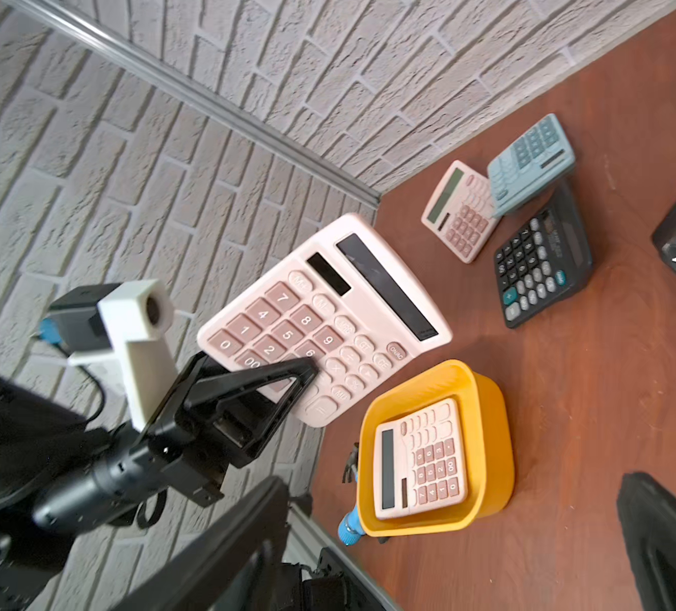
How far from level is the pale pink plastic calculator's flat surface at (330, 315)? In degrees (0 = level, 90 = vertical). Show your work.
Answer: Normal (right, down, forward): (-0.18, 0.43, -0.88)
Up: (-0.89, -0.30, -0.35)
Result: 70 degrees
